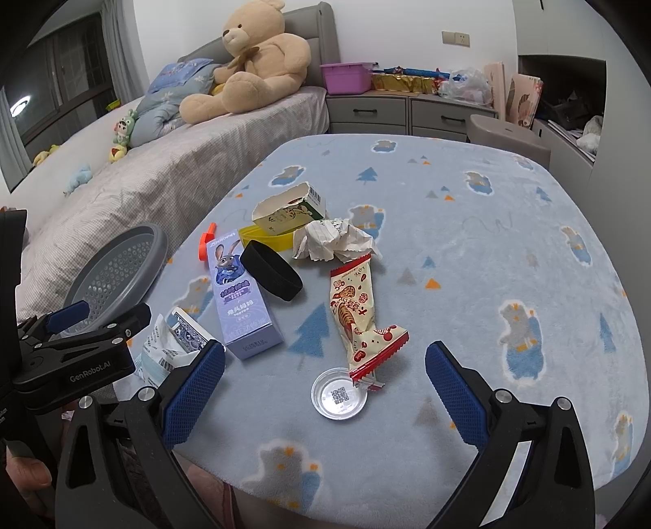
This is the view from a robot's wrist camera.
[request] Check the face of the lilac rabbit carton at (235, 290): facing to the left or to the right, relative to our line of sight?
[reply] left
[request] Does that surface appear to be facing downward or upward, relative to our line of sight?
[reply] up
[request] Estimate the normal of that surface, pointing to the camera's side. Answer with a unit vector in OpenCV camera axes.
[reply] (-0.16, -0.68, -0.71)
